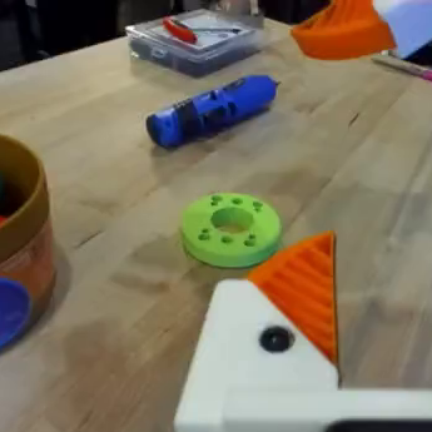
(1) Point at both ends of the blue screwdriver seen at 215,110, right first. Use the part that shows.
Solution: 277,83 and 151,138
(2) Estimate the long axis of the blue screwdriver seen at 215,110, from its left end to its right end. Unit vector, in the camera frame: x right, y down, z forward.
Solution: [0.70, -0.48, 0.53]
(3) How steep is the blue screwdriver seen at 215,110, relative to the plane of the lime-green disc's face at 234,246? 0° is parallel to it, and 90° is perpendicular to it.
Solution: 3°
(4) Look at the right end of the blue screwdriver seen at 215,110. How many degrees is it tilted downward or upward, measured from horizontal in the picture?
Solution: 24° upward
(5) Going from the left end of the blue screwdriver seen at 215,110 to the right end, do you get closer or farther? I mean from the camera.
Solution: Farther
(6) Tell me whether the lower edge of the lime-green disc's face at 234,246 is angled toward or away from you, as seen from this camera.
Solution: Toward me
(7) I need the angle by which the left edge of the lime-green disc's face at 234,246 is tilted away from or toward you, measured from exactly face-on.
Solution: 3° toward me
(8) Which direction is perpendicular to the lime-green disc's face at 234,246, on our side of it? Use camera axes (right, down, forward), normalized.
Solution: [0.02, -0.78, -0.63]
